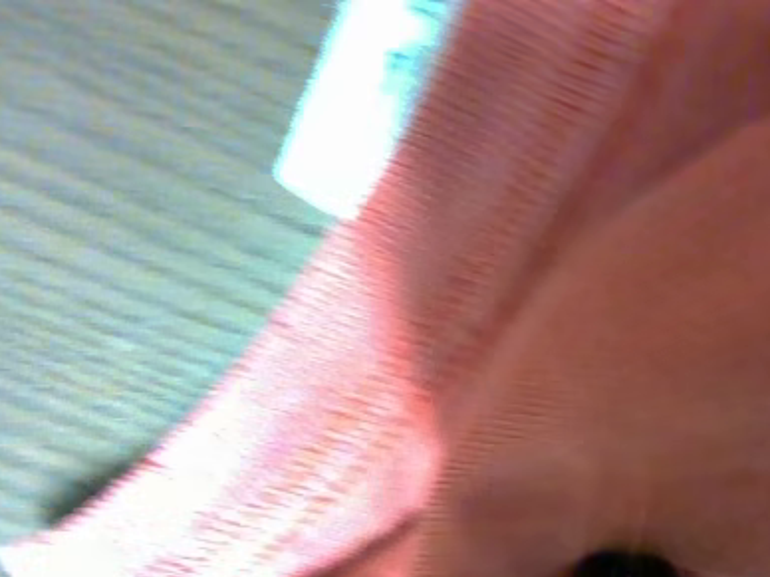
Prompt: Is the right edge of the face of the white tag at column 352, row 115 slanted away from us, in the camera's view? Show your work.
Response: Normal (right, down, forward): [-0.32, 0.32, -0.89]
Result: no

